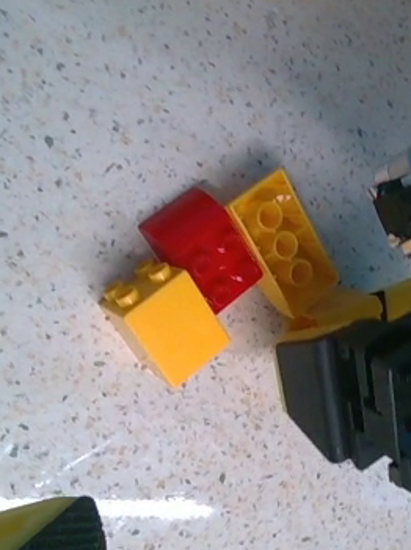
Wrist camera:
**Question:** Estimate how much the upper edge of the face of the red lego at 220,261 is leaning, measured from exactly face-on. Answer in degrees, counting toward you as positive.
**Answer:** 4

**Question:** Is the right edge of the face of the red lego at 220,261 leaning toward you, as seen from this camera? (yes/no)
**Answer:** no

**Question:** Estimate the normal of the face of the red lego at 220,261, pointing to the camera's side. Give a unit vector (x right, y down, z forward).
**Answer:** x=0.43, y=0.08, z=-0.90

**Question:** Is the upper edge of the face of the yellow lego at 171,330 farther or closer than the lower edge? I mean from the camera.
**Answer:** closer

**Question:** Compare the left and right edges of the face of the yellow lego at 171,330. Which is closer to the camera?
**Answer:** left

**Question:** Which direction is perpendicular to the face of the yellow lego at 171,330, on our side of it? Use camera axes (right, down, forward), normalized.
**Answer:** x=0.43, y=0.12, z=-0.90

